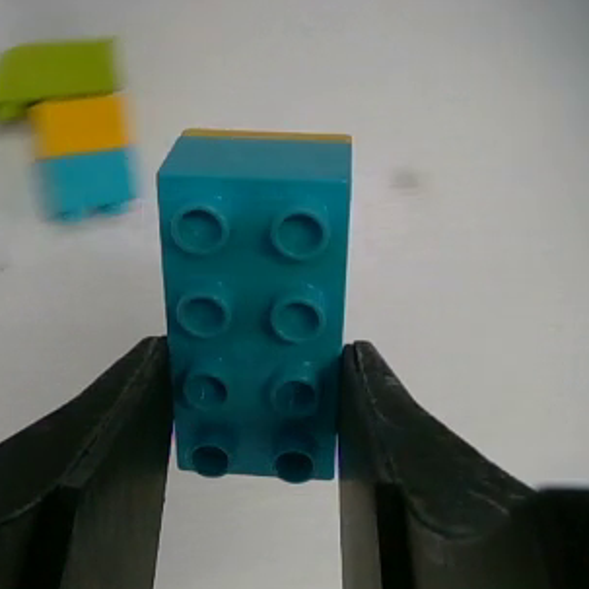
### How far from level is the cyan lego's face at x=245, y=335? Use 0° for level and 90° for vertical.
36°

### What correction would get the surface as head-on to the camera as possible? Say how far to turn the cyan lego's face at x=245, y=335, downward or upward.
Turn it upward by 30°

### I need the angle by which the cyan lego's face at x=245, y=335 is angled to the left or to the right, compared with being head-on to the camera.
To the left by 6°

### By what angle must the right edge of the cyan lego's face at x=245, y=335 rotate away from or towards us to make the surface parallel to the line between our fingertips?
Turn it away from us by 3°

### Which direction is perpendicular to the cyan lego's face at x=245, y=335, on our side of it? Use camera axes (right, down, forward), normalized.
x=-0.03, y=0.46, z=-0.89

